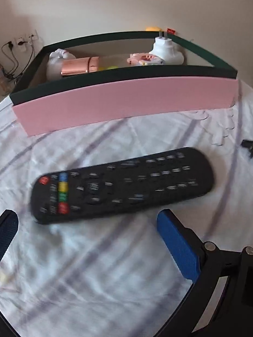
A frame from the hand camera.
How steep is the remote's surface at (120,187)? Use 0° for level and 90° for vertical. 2 degrees
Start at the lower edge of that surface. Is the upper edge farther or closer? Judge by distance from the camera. Farther
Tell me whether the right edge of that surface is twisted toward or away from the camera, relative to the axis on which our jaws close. Toward the camera
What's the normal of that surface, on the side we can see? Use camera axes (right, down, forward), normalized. [0.01, -0.54, -0.84]
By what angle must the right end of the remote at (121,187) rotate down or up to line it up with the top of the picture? Turn it 11 degrees down
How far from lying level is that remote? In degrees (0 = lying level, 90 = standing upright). 0 degrees
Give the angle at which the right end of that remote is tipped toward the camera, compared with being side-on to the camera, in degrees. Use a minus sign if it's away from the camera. -7
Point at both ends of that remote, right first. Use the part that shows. (211,165) and (29,202)
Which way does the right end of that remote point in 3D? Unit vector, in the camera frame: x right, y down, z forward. [0.97, -0.19, 0.14]
